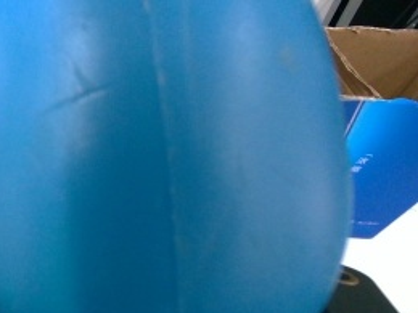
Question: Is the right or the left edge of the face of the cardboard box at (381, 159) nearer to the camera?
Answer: left

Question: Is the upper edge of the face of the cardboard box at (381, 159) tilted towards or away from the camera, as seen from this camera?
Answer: towards

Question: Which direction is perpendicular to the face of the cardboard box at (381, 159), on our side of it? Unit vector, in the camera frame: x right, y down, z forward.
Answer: (0.14, 0.71, -0.69)

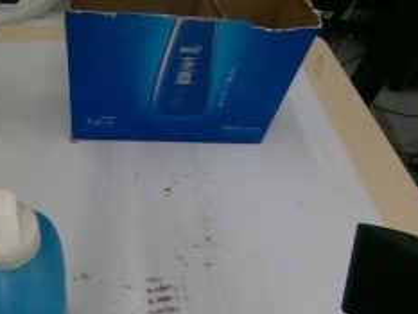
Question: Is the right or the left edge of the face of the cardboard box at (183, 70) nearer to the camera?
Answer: left

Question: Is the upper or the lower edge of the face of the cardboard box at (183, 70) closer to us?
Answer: upper

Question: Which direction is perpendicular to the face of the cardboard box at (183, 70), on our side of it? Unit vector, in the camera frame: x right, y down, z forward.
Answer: (0.16, 0.74, -0.66)

